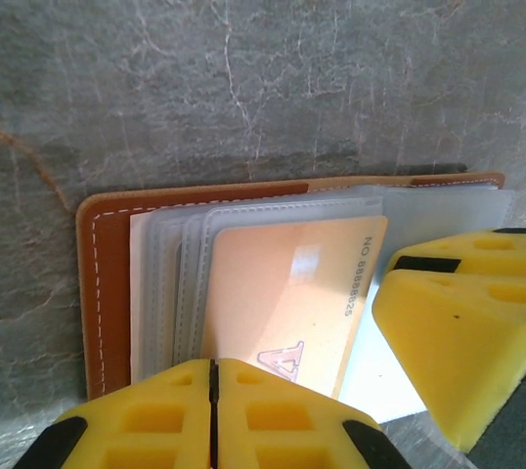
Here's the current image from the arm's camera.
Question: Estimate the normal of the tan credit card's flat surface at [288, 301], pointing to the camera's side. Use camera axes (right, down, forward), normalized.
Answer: x=0.58, y=0.33, z=-0.75

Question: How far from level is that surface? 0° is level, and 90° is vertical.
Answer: 4 degrees.

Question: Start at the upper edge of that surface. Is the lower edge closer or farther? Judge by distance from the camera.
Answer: Farther.

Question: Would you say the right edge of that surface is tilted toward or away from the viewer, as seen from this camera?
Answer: Away.

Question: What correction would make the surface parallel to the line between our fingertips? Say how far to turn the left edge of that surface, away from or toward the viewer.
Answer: Turn it 29 degrees away from the viewer.

